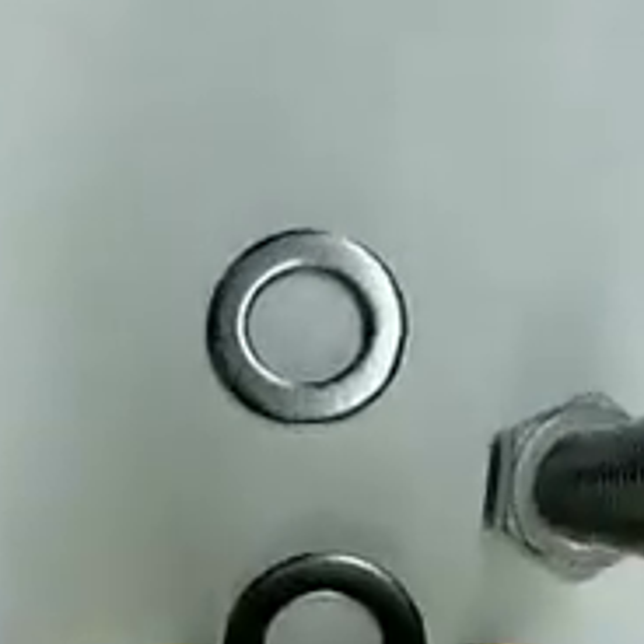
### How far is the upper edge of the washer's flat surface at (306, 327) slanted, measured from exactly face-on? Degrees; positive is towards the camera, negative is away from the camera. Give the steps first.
Normal (right, down, forward): x=-0.01, y=-0.22, z=-0.97
Result: -13

